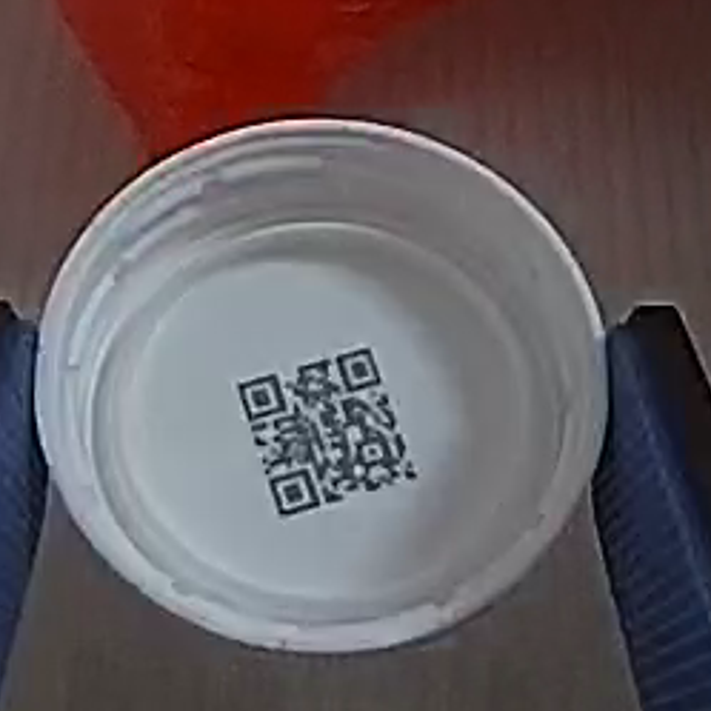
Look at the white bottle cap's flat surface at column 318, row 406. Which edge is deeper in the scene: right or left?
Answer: the right edge
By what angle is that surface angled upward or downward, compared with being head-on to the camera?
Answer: upward by 14 deg
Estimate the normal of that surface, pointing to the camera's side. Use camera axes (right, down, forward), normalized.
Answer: [0.16, -0.27, -0.95]
